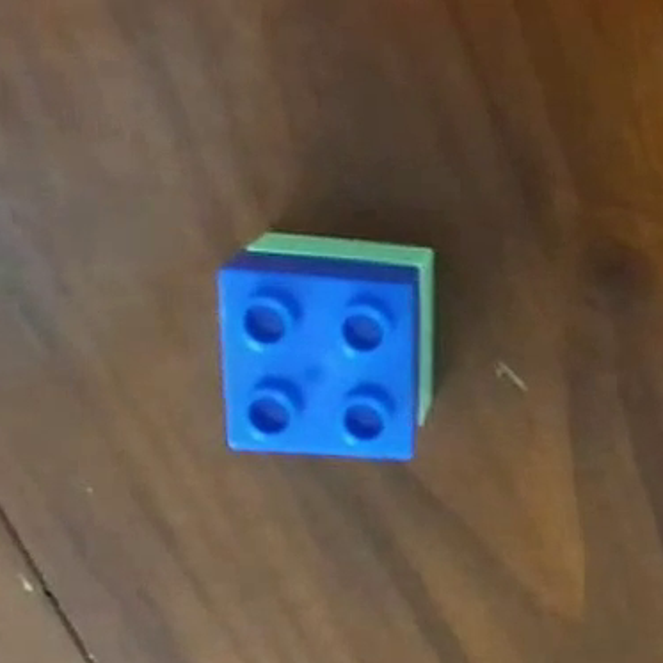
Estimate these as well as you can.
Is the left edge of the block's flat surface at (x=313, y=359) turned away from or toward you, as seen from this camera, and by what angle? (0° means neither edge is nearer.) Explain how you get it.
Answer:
Normal (right, down, forward): x=-0.12, y=0.22, z=-0.97
Result: Away by 8 deg
